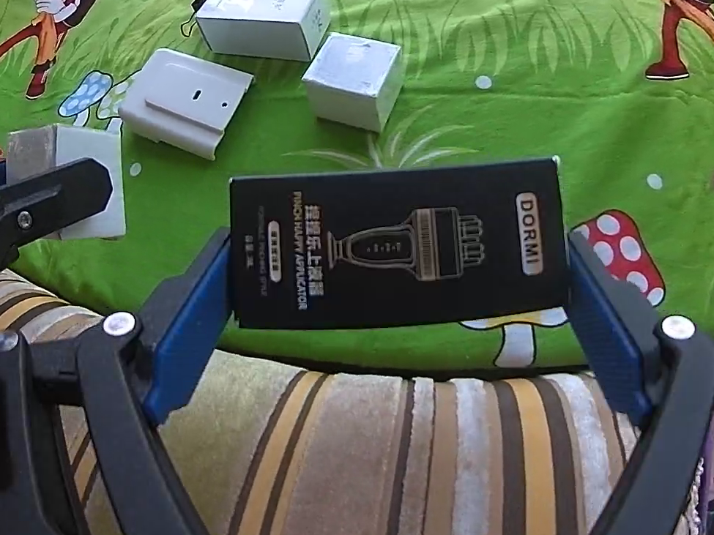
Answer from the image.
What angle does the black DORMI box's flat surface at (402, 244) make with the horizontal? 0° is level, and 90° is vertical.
18 degrees
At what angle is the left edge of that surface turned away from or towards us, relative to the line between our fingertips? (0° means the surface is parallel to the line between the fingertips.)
away from us by 1 degree
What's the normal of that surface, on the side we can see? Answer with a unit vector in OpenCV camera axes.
[-0.10, 0.02, -0.99]
